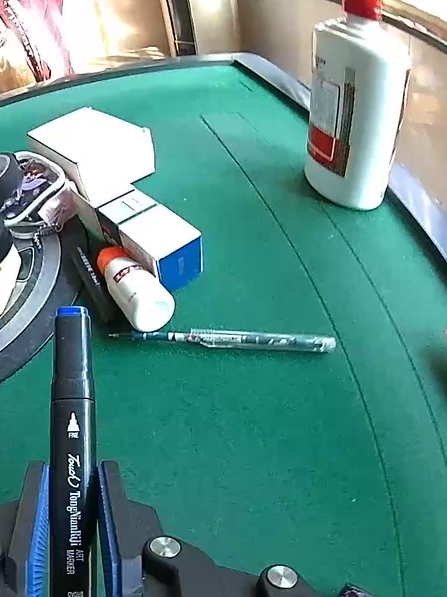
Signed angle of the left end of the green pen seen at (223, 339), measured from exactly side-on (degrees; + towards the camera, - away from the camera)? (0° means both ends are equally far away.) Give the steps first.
Ends: left (109, 335); right (336, 346)
Axis, right to left (right, down, forward): x=-1.00, y=-0.02, z=-0.07
Result: 4
